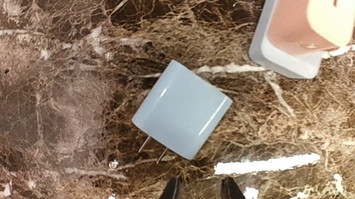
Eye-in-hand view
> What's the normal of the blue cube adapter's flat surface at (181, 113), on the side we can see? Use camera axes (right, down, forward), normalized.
x=0.01, y=0.12, z=-0.99
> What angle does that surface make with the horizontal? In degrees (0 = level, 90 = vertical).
3 deg
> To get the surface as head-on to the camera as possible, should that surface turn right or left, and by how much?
turn it left by 1 deg
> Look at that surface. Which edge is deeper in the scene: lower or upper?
the lower edge
